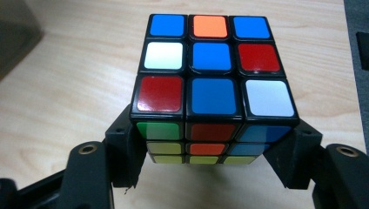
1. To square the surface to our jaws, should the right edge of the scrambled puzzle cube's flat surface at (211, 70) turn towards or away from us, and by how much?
Turn it 1° away from us
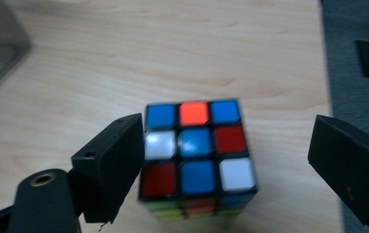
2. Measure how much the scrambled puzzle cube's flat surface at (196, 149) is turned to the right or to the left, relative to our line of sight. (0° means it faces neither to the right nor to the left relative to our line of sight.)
0°
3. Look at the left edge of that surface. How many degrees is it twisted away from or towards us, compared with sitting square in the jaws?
1° towards us
